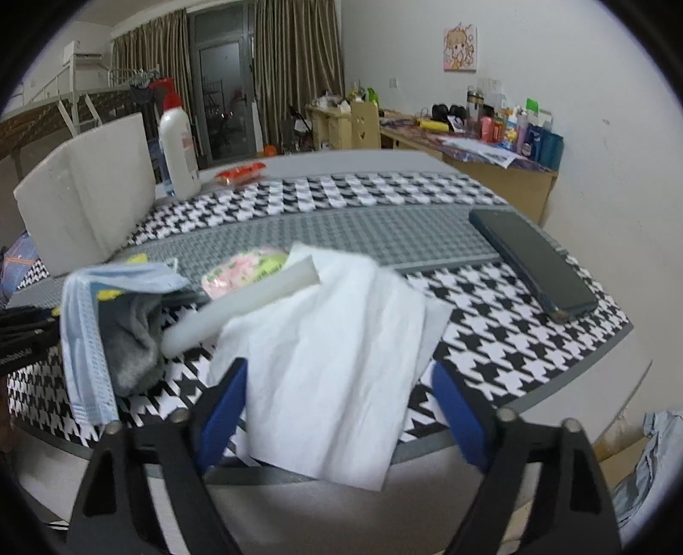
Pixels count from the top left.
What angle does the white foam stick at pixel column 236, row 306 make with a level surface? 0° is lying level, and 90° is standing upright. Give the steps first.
Ends: right column 316, row 266; left column 159, row 348
Axis, left to right (right, down, forward): (0.90, -0.43, 0.10)
Up: (-0.02, -0.77, -0.64)
Result: 15°

